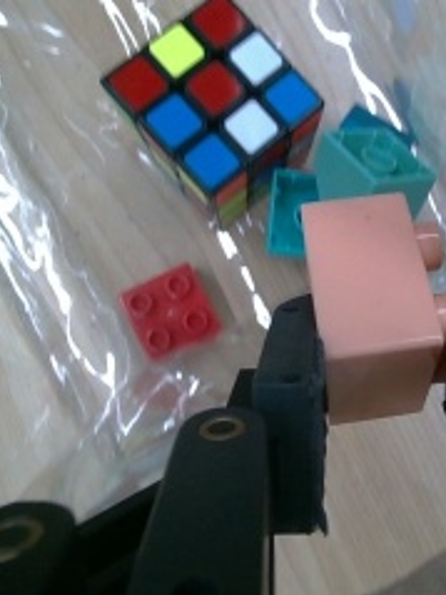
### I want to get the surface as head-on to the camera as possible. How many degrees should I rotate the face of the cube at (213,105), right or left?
Turn it right by 4°.

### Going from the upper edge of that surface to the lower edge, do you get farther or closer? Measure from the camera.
Closer.

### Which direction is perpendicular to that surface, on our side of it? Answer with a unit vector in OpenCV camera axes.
(-0.05, -0.07, -1.00)

